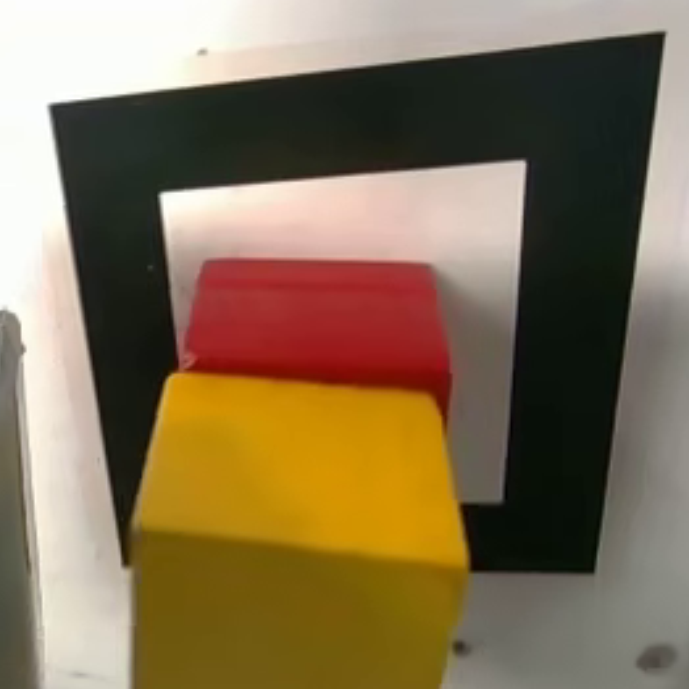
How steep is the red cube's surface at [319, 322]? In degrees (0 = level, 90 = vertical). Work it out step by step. Normal (right, down, forward): x=0.08, y=-0.88, z=-0.47
Up: x=0.02, y=0.46, z=-0.89
Result: 90°
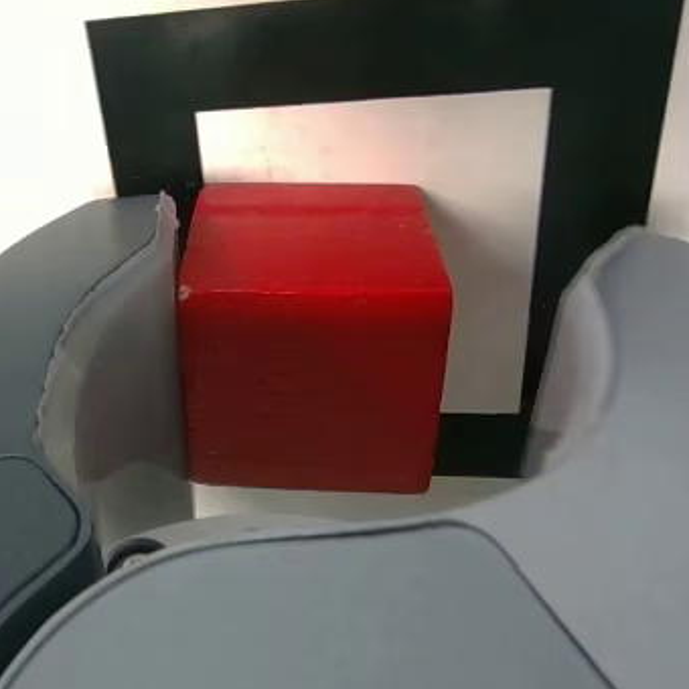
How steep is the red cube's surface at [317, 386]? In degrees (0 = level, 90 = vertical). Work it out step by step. Normal (right, down, forward): x=0.05, y=0.51, z=-0.86
Up: x=-0.01, y=0.57, z=-0.82
Result: 5°
